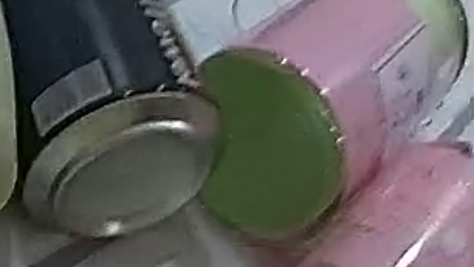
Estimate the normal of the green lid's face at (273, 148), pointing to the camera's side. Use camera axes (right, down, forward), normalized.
[-0.50, 0.33, -0.80]

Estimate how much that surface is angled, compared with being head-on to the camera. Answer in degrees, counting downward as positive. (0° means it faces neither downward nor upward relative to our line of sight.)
22

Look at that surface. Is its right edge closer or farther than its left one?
closer

